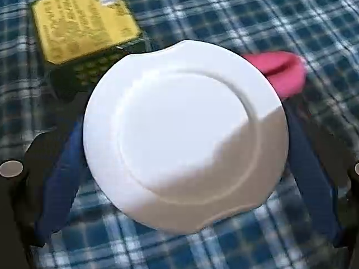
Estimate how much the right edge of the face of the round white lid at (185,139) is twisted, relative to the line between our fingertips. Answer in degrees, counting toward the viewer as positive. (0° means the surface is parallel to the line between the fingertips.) -4
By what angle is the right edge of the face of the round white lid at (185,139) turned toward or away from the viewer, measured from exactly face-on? away by 4°
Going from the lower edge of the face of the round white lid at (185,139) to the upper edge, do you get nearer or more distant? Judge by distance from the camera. more distant
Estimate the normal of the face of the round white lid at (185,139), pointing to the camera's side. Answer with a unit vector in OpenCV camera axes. (0.06, -0.24, -0.97)
